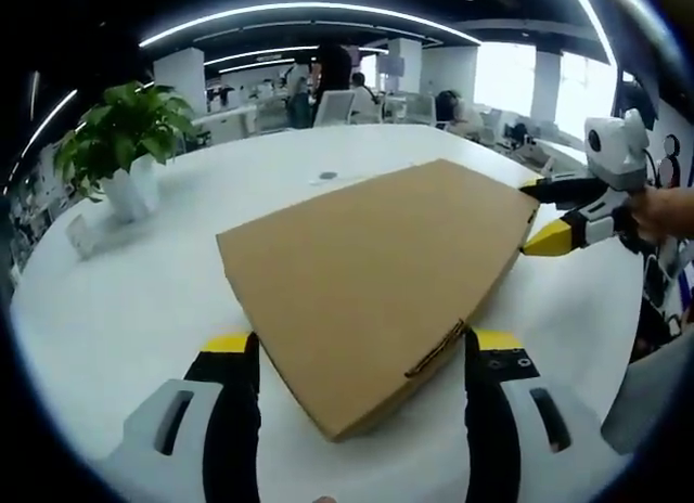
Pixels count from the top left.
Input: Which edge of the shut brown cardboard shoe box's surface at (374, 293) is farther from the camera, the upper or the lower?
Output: Upper
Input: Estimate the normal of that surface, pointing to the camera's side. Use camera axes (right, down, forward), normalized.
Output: [-0.01, -0.74, -0.67]
